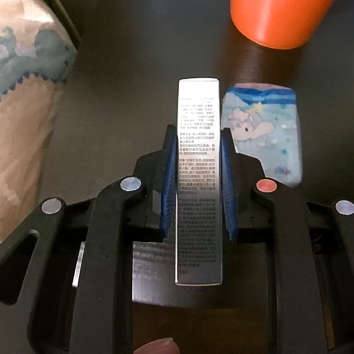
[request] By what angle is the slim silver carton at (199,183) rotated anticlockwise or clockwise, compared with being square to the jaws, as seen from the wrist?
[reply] 1 degree clockwise
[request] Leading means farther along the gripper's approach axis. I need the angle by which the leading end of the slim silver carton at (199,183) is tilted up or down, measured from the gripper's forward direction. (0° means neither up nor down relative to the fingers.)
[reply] 52 degrees up
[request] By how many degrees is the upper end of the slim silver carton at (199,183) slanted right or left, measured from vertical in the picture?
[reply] 1 degree right
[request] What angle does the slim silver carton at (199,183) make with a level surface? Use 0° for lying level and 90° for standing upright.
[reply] 9 degrees
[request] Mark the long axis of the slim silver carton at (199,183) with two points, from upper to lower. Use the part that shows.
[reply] (200,77) and (197,286)
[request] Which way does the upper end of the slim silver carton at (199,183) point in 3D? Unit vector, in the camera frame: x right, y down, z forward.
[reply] x=0.03, y=-1.00, z=0.01
